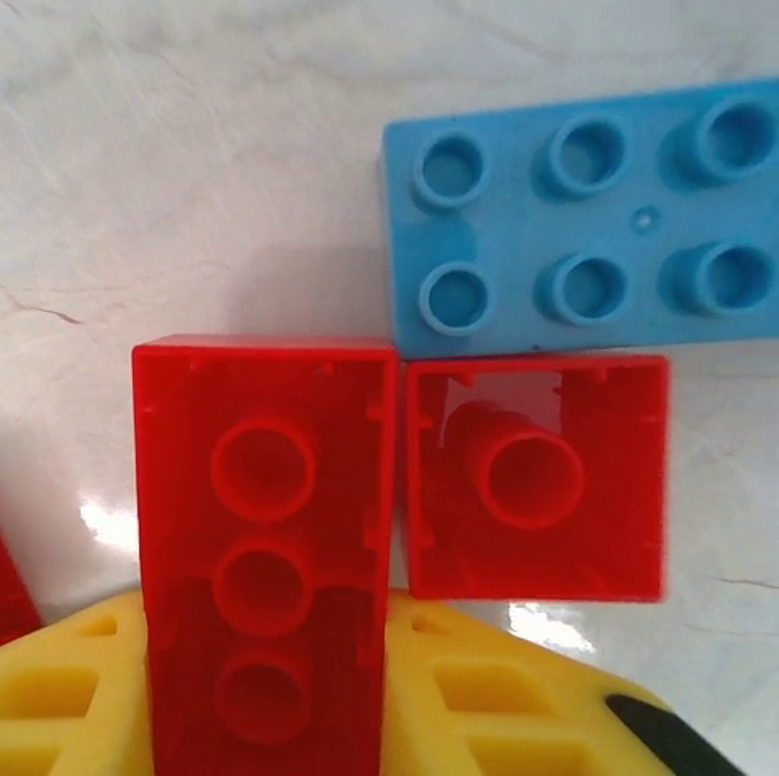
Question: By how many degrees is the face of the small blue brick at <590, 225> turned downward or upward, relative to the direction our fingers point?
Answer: Up by 18 deg.

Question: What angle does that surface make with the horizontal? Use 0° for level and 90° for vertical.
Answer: 1 deg.

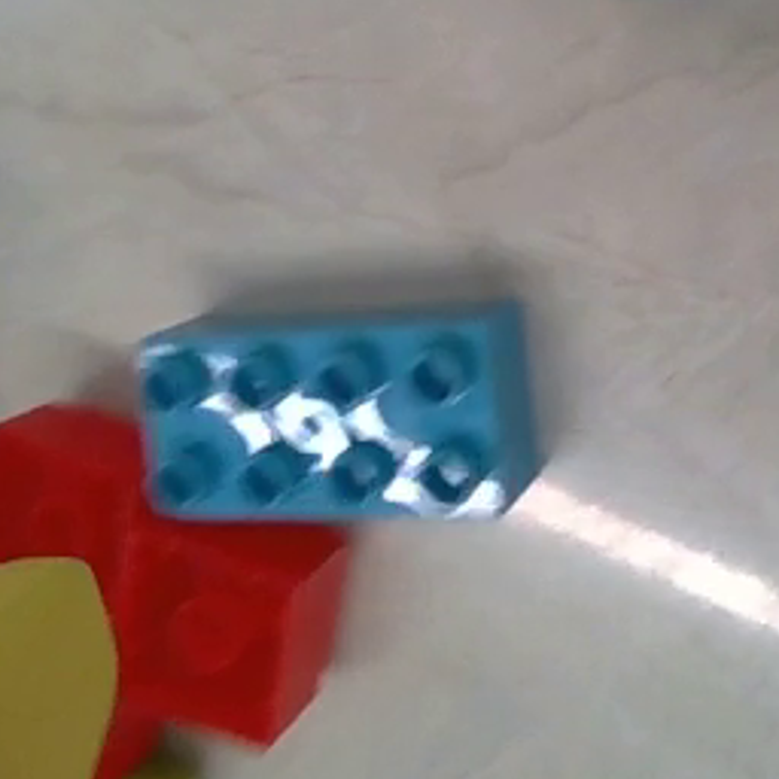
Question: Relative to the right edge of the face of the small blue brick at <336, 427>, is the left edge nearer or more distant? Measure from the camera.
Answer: More distant.

